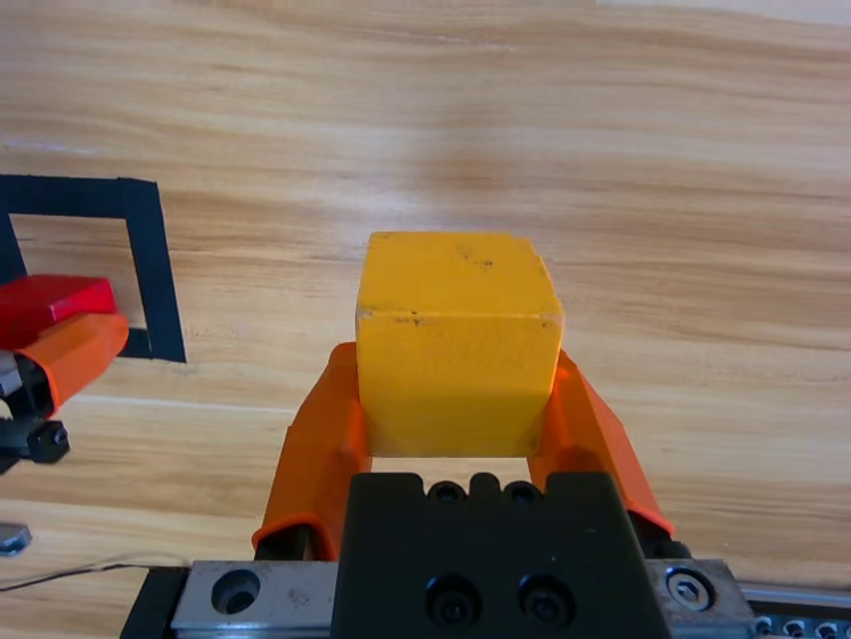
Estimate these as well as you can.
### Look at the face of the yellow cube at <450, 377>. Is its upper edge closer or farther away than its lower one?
closer

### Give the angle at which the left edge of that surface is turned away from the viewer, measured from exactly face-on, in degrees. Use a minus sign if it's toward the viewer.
-4

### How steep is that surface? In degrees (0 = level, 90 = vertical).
6°

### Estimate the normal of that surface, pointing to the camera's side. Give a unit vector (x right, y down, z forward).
x=0.01, y=0.50, z=-0.87

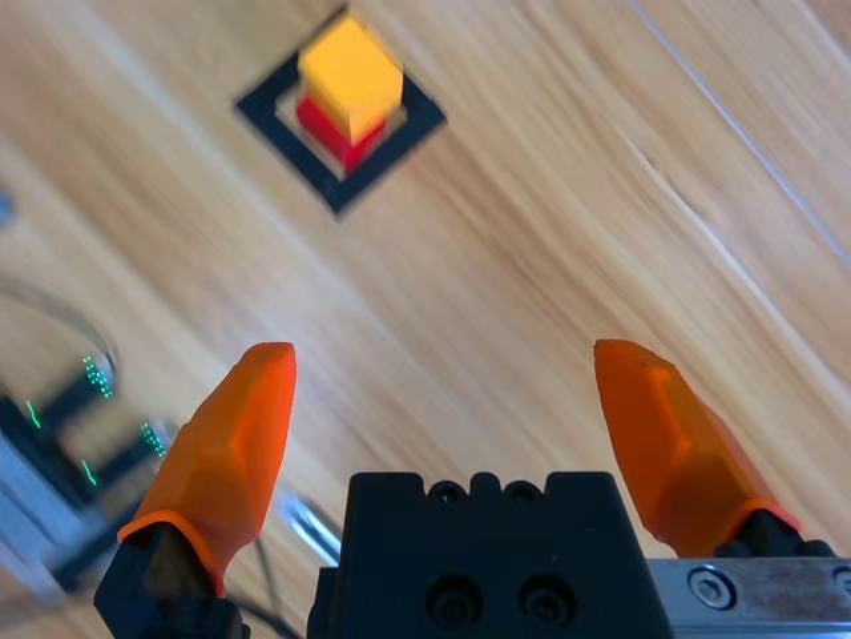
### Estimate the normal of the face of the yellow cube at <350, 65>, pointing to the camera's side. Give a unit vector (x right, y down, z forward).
x=0.11, y=0.02, z=-0.99

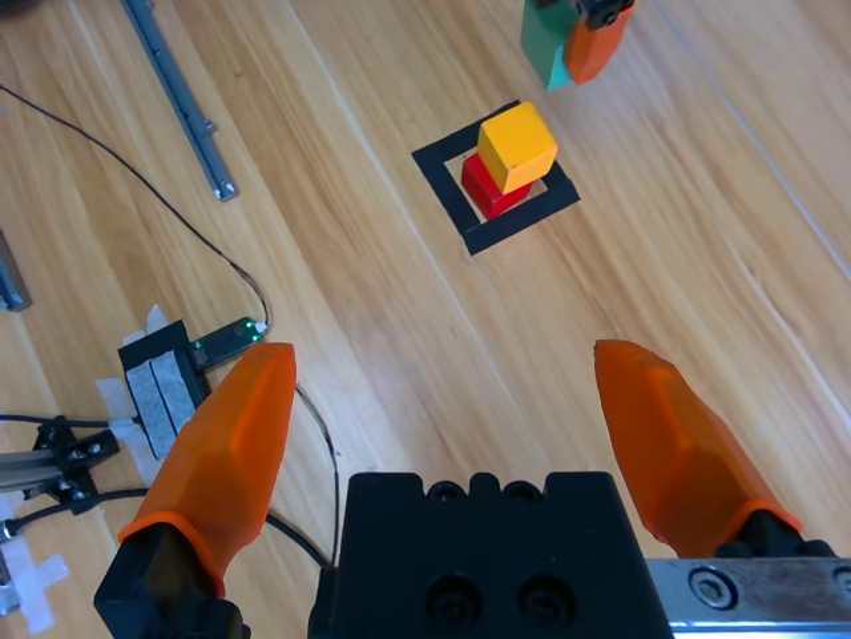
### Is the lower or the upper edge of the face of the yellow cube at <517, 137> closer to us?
the lower edge

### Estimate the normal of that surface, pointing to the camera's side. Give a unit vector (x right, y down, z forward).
x=-0.03, y=-0.18, z=-0.98

